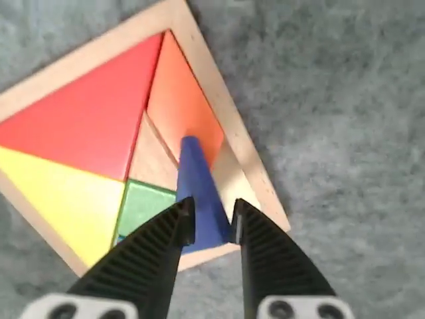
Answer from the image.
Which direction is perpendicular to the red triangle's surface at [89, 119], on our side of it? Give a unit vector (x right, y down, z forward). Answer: [-0.03, 0.46, -0.89]
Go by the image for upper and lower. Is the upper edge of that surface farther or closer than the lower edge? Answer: closer
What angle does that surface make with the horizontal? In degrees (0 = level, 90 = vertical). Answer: 3 degrees
